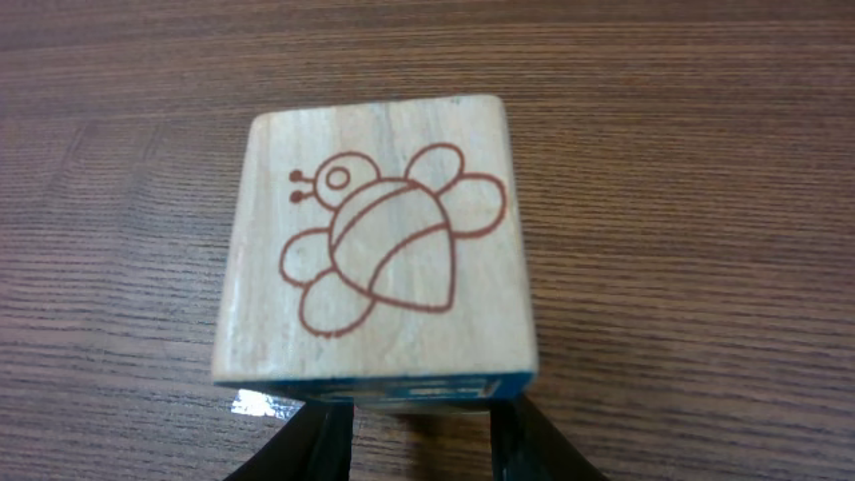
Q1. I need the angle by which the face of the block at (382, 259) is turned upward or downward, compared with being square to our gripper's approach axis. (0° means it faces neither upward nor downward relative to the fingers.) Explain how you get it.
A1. Normal (right, down, forward): x=-0.11, y=-0.34, z=-0.93
Fingers: x=0.00, y=-0.42, z=0.91
Result: Up by 44°

